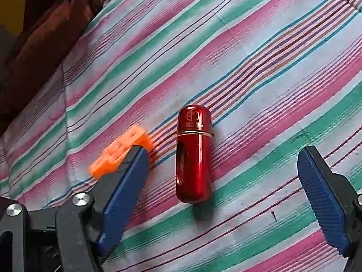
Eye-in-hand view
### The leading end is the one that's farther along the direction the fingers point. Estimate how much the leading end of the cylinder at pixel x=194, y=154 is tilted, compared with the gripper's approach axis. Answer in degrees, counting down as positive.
-47

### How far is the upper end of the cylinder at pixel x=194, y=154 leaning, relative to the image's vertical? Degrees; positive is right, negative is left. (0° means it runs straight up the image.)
0

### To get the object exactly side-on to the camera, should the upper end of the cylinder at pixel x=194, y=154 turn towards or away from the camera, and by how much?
turn it towards the camera by 12 deg

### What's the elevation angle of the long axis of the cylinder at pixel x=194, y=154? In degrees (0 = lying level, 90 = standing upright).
1 deg

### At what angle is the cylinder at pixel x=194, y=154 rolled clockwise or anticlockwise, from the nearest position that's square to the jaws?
anticlockwise by 2 deg

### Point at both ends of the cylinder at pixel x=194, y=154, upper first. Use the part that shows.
x=194, y=104 and x=194, y=204

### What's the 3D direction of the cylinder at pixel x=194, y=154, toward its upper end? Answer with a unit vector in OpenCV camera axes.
(0.03, -0.96, 0.27)

